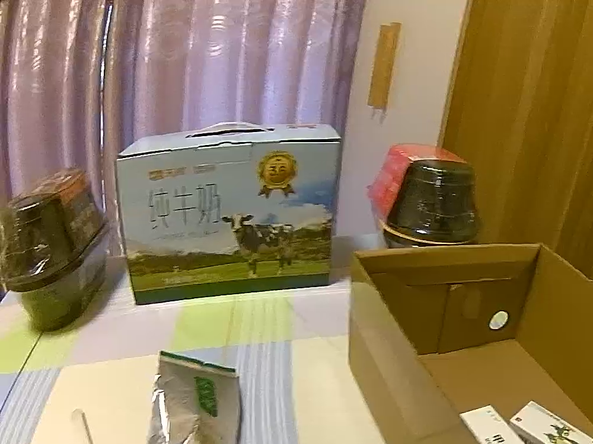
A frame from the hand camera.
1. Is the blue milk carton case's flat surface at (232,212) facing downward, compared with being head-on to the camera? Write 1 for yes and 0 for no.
1
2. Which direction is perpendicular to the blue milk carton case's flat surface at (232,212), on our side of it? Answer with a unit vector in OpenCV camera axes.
(0.07, 0.35, -0.93)
